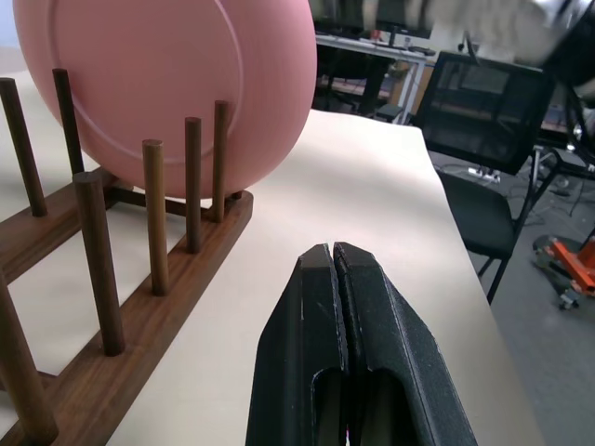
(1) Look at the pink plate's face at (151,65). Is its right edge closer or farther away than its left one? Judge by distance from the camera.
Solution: Closer.
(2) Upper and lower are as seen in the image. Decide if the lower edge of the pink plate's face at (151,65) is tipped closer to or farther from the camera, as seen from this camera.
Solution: Farther.
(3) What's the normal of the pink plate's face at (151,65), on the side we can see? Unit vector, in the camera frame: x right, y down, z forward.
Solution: [-0.21, 0.52, -0.83]
